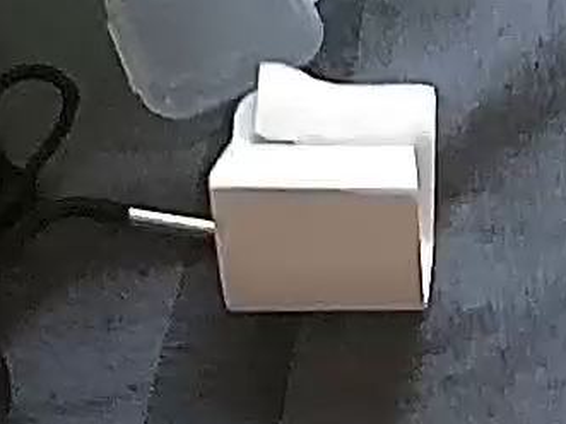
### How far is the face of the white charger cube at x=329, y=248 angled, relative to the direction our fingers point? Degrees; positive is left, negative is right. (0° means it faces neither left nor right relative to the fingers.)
6

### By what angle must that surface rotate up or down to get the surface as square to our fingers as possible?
turn it up by 3°

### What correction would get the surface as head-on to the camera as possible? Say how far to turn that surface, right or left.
turn it right by 6°

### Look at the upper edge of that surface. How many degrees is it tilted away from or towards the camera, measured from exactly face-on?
towards by 37°

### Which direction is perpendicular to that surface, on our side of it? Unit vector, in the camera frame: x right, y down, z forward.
(-0.12, 0.57, -0.81)

